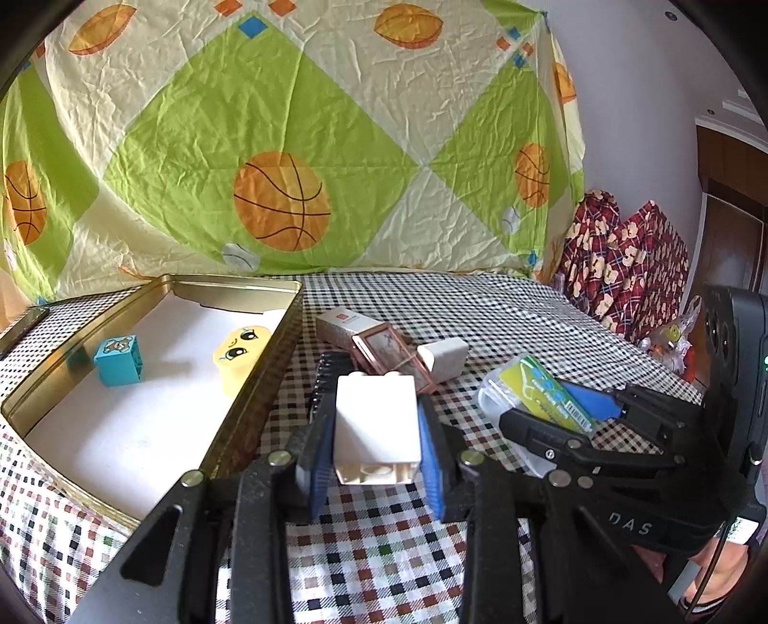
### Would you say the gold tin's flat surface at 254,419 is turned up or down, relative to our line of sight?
Down.

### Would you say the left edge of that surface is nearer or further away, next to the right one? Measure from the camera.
Nearer.

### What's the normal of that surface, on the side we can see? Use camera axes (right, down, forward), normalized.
[0.99, 0.08, 0.08]

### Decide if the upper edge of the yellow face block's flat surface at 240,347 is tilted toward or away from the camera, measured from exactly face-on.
Away from the camera.

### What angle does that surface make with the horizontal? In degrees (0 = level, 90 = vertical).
5 degrees.

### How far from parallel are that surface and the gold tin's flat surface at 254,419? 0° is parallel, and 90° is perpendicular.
88 degrees.

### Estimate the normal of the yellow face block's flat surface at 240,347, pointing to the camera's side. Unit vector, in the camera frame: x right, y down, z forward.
[0.07, -0.89, -0.45]

